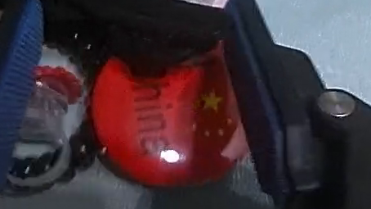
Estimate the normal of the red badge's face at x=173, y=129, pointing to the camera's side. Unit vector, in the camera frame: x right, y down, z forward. (-0.07, -0.28, -0.96)
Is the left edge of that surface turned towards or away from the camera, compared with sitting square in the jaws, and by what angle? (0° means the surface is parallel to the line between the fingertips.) 9° away from the camera
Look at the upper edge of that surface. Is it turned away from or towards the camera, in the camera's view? away from the camera
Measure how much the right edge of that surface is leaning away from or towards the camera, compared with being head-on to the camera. 5° towards the camera
